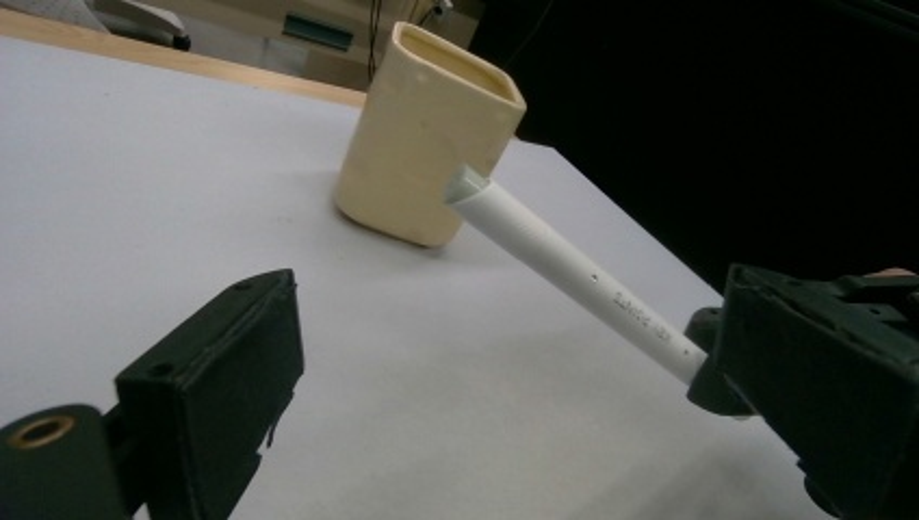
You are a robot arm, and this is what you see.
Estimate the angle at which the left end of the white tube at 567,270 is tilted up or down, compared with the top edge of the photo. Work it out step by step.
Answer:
Ends: left 451,179; right 698,371
Result: 38 deg up
